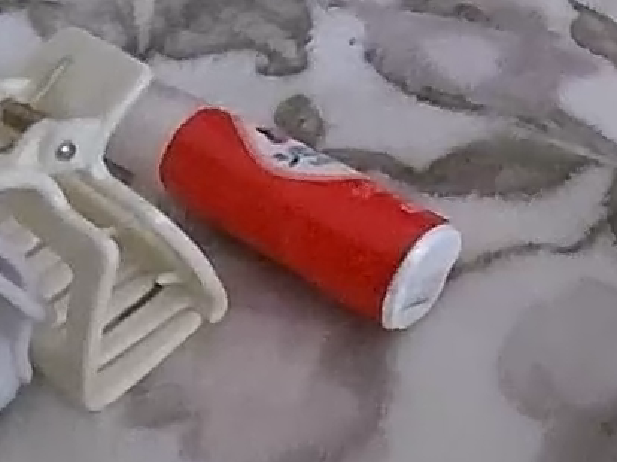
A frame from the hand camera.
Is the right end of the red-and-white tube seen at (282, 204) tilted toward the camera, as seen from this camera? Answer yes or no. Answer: Yes
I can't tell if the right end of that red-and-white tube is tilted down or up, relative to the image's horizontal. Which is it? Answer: Down
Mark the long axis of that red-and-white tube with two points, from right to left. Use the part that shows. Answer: (440, 297) and (119, 121)
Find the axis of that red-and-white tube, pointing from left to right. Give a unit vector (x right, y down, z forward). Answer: (0.77, 0.45, -0.46)
